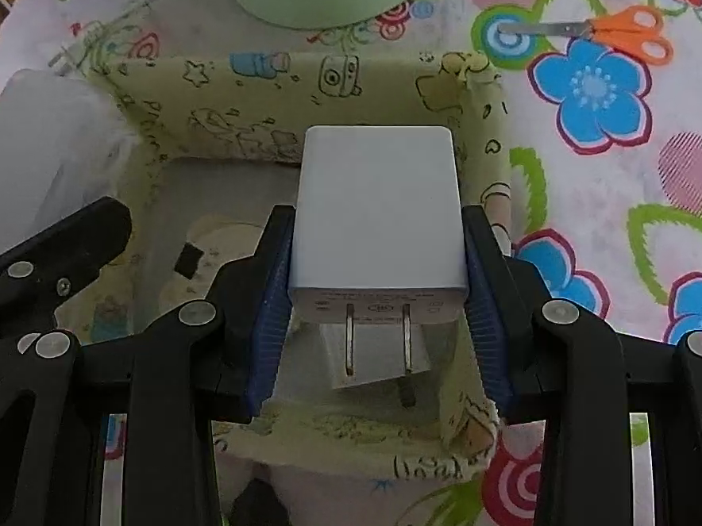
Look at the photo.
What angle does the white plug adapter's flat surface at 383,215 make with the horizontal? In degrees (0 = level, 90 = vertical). 11 deg.
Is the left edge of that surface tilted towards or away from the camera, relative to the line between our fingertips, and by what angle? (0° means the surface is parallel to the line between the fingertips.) 0 deg.
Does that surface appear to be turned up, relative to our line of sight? Yes.
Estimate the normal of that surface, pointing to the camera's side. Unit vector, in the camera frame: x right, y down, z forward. (-0.03, -0.37, -0.93)
